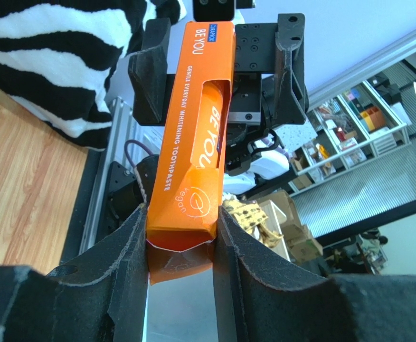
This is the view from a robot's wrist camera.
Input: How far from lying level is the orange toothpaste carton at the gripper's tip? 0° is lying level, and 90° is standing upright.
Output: 13°
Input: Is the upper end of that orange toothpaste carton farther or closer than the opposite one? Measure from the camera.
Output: Farther
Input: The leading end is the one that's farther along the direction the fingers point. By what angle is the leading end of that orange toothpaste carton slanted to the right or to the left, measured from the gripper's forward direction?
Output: To the right by 7°
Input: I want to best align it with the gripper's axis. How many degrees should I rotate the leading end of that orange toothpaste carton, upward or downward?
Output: Turn it downward by 7°
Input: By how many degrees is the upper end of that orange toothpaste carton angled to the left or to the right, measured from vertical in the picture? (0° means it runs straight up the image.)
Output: To the right by 8°
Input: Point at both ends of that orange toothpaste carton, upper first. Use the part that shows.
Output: 213,19 and 180,253
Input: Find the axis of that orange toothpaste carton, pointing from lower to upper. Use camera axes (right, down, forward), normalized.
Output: x=0.09, y=-0.83, z=0.55
